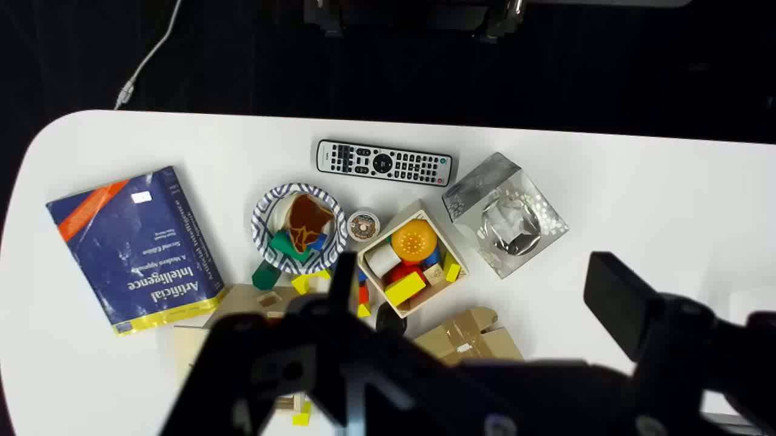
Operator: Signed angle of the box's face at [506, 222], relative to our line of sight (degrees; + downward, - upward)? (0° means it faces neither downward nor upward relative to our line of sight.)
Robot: 7
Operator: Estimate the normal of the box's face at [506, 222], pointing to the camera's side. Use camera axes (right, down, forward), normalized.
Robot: [-0.04, 0.11, -0.99]
